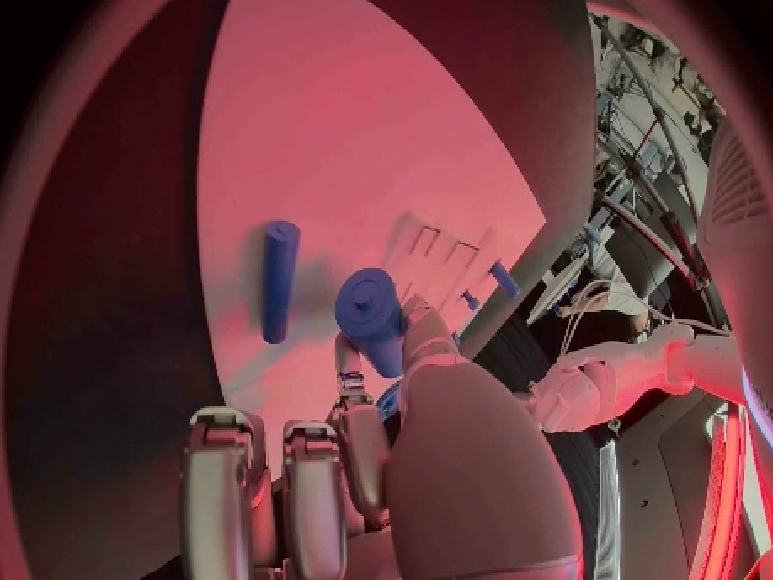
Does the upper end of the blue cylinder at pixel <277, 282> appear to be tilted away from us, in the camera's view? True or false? False
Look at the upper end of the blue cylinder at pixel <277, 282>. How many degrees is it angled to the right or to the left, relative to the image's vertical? 5 degrees right
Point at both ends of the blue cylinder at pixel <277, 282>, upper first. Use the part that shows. <284, 221> and <273, 343>
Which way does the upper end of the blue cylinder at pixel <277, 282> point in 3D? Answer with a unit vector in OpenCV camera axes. [0.41, -0.76, -0.51]
